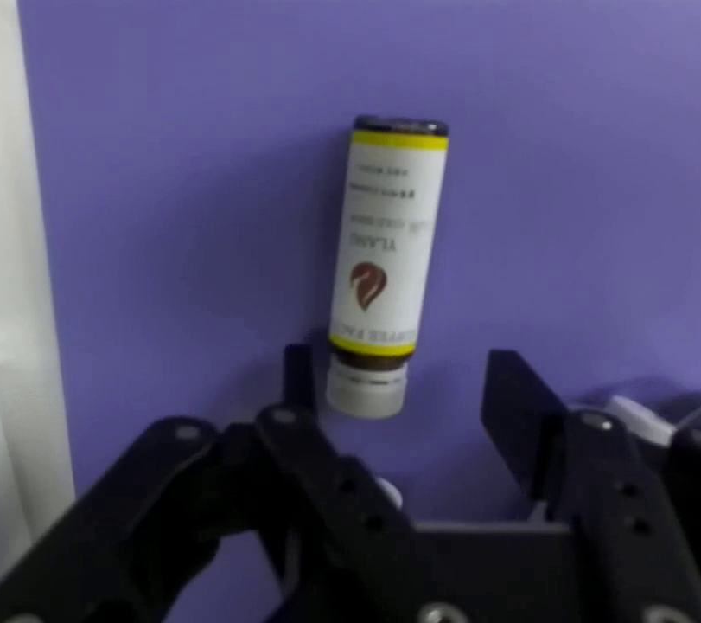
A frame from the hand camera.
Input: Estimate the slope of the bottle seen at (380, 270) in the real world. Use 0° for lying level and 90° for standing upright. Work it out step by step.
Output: Ends: lower (362, 417); upper (398, 118)
Axis, upper to lower (right, down, forward): x=-0.10, y=0.96, z=0.27
Up: x=0.16, y=0.30, z=-0.94
Result: 1 degree.
